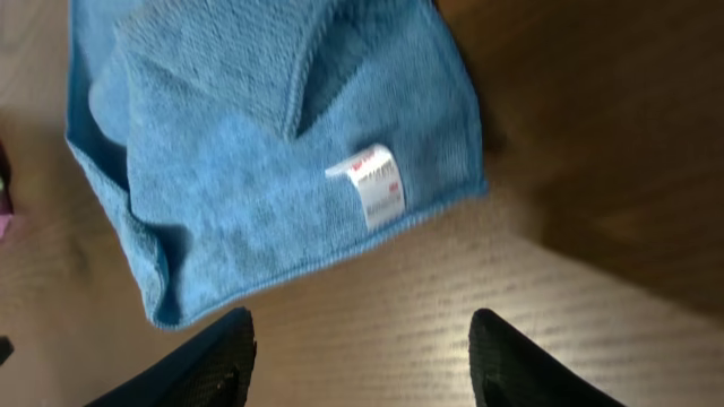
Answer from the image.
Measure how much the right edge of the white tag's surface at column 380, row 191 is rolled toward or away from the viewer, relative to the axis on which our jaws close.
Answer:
31° toward
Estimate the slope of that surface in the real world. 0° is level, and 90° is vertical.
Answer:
3°
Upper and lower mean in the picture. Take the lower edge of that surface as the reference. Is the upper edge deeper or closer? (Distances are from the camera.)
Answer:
closer
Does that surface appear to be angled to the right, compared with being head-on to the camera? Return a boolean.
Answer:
false
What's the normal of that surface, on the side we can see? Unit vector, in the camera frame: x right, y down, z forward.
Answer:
[-0.52, 0.17, -0.84]
